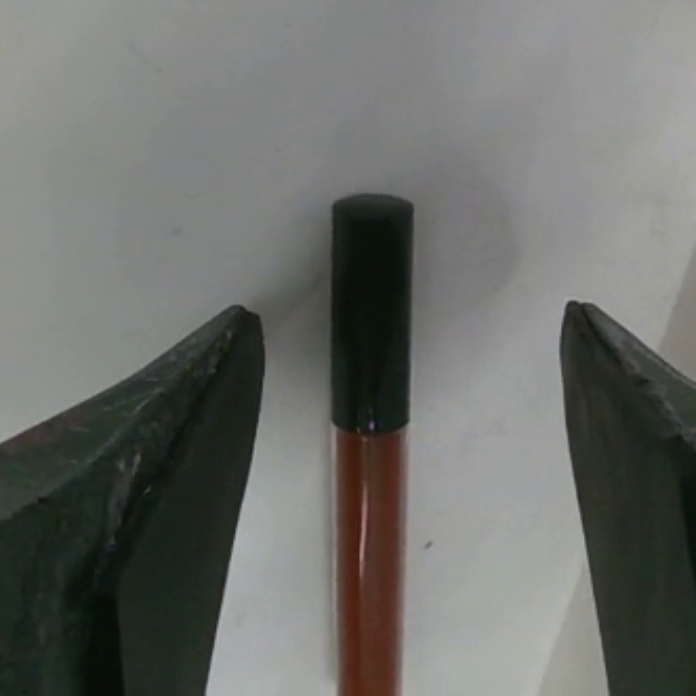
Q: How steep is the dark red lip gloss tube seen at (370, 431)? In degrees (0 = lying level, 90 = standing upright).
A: 4 deg
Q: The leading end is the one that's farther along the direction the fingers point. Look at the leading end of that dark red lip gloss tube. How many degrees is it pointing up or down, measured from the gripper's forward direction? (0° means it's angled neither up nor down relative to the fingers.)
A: Up by 54 deg
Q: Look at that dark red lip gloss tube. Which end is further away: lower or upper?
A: The lower end
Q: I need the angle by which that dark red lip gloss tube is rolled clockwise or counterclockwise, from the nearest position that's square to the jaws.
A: Clockwise by 2 deg
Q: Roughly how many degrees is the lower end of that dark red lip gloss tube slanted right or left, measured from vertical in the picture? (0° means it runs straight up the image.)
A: Left by 1 deg
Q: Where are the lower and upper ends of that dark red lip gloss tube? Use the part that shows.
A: (365, 695) and (374, 196)
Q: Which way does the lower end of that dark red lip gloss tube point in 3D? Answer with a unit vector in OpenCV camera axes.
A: [0.00, 0.92, 0.39]
